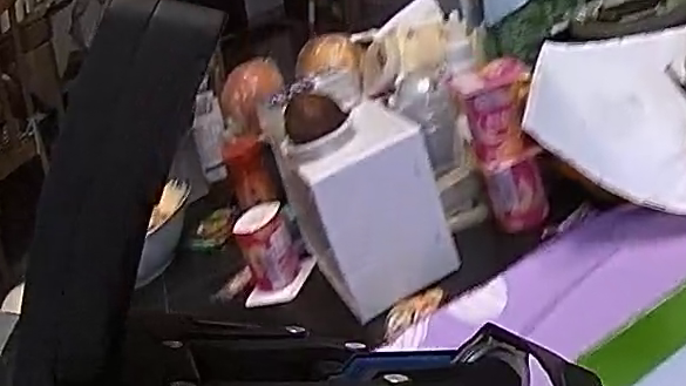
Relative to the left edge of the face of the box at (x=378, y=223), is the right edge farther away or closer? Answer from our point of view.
farther away

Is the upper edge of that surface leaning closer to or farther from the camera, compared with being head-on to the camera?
closer

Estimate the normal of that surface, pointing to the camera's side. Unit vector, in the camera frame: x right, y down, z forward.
x=0.24, y=0.27, z=-0.93

